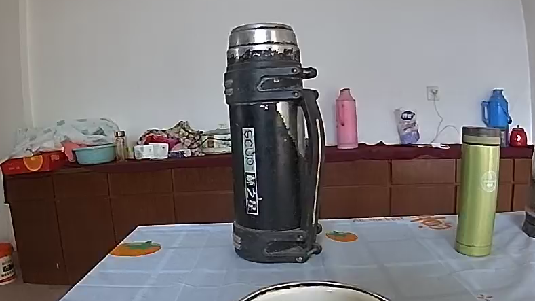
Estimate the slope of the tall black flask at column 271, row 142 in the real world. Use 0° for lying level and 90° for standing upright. 90°
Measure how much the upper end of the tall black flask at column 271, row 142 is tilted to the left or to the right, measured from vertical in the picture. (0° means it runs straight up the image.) 3° to the left
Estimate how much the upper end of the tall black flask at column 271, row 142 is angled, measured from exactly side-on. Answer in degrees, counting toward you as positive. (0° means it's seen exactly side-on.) 4
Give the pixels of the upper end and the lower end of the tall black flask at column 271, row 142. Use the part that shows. column 262, row 22 and column 277, row 263
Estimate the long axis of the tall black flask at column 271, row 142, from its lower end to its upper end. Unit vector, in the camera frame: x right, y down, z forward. [-0.06, -0.99, -0.08]
